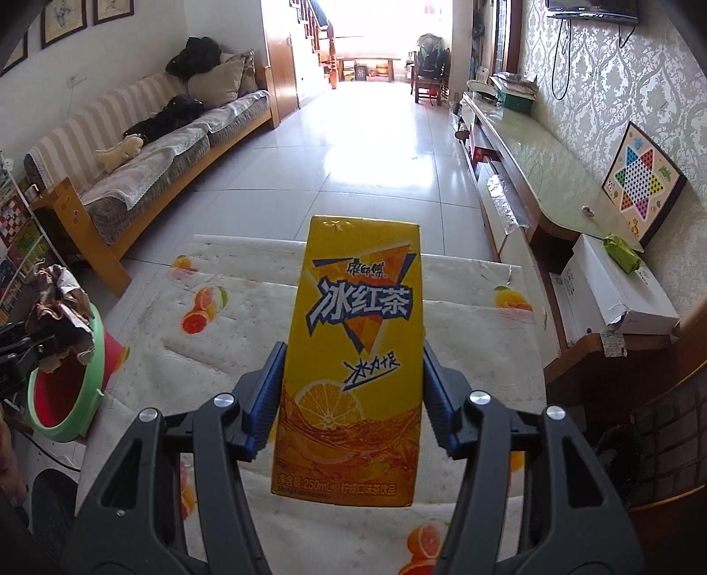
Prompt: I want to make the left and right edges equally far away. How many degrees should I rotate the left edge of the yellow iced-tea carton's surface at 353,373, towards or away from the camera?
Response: 0 deg

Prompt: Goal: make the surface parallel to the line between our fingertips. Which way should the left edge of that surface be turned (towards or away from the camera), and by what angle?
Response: turn it towards the camera by 1 deg

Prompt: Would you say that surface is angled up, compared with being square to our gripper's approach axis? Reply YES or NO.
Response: YES

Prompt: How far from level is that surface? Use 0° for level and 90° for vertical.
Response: 13 deg

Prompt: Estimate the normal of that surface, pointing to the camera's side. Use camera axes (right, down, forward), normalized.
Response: x=0.00, y=-0.43, z=-0.90

